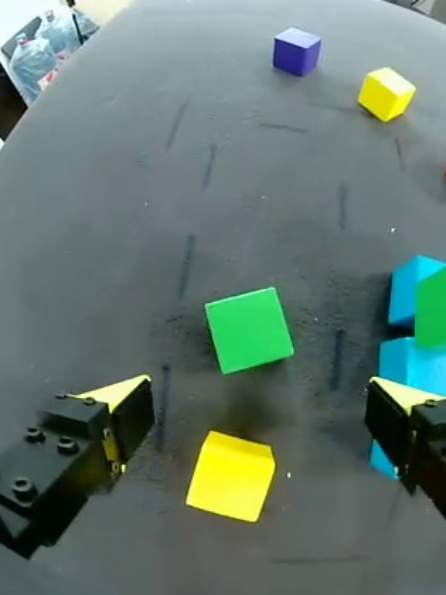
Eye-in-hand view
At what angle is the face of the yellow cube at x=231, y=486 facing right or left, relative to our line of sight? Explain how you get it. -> Normal (right, down, forward): [-0.06, -0.22, -0.97]
Result: left by 2°
